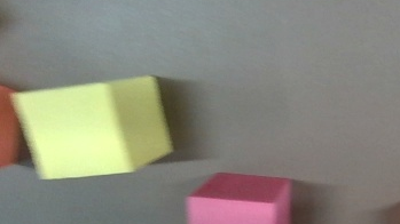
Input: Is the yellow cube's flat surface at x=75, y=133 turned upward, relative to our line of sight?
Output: no
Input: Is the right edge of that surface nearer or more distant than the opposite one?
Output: nearer
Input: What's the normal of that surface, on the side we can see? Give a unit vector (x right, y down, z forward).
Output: x=-0.38, y=0.17, z=-0.91
